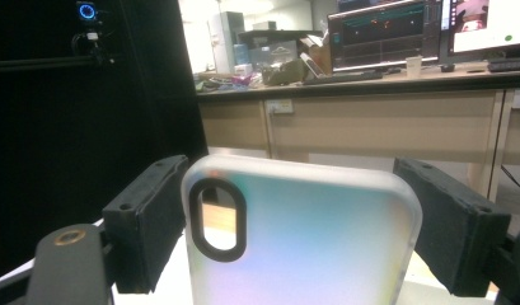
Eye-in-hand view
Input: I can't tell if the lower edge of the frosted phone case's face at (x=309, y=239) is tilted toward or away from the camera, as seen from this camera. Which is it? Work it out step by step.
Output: Normal (right, down, forward): (-0.17, 0.29, -0.94)
Result: away
